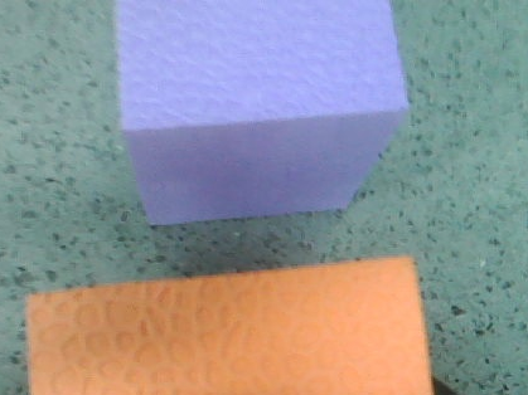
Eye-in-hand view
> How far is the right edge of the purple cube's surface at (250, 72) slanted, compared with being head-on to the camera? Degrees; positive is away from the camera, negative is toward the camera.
3
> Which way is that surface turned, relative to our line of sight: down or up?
up
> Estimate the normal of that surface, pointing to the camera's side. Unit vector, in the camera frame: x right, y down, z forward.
x=0.07, y=-0.38, z=-0.92
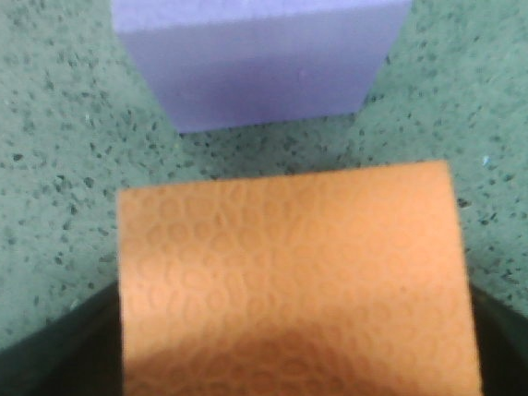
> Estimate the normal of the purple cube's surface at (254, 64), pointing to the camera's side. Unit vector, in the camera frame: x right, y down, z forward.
x=0.12, y=0.97, z=-0.19
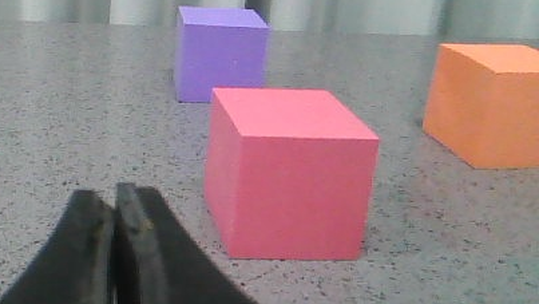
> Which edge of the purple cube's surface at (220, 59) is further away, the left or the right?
the right edge
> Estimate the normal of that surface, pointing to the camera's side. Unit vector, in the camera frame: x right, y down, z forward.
x=0.20, y=0.43, z=-0.88
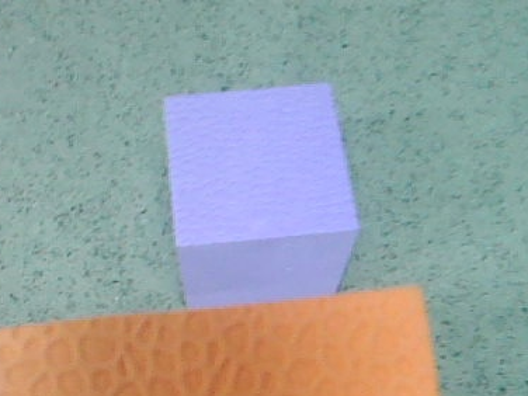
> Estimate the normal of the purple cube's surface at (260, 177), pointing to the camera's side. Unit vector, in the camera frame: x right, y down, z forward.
x=0.03, y=-0.52, z=-0.85
